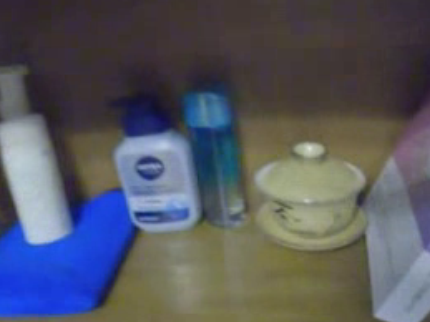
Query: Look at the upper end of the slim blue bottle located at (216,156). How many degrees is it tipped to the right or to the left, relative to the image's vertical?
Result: 10 deg to the left
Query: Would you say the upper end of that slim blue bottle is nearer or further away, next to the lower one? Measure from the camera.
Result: nearer
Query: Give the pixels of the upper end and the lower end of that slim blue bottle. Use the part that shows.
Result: (203,87) and (228,227)
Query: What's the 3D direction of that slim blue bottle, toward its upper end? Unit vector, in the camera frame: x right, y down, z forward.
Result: x=-0.13, y=-0.89, z=-0.44
